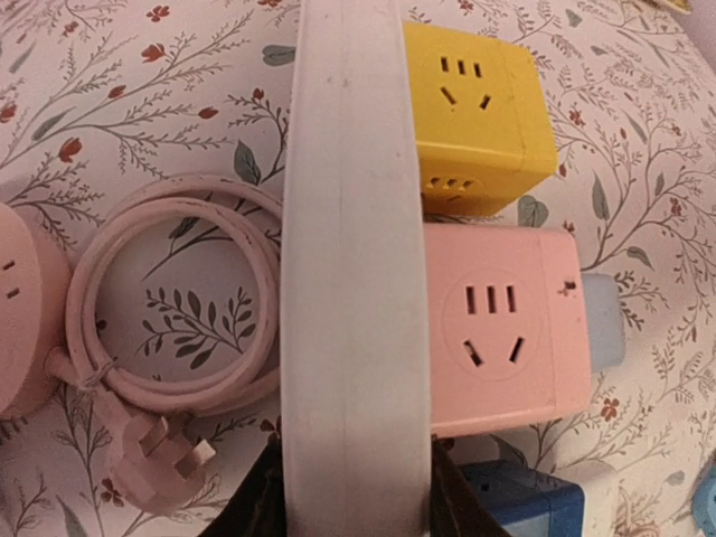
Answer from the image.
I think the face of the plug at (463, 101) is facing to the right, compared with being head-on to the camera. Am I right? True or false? True
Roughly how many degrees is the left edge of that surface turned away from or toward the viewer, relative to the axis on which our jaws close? Toward by 8 degrees
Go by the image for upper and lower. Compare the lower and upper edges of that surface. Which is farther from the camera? Upper
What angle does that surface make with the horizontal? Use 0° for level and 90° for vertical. 3 degrees
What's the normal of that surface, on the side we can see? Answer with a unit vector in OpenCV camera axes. x=0.14, y=-0.18, z=-0.97
